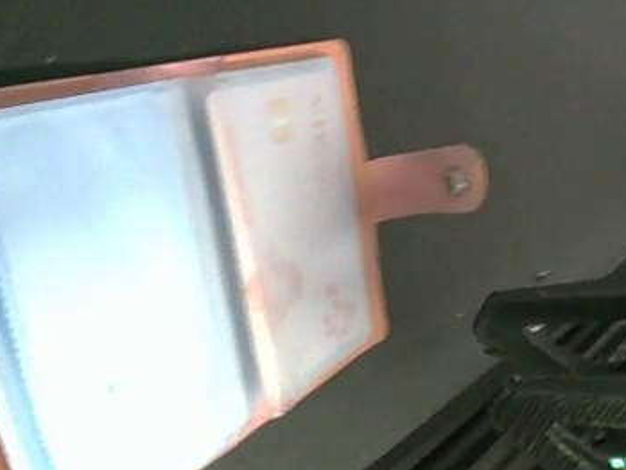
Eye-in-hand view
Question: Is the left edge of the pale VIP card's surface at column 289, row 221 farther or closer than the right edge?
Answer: closer

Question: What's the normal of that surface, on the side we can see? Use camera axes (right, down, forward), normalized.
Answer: (0.80, 0.03, -0.60)

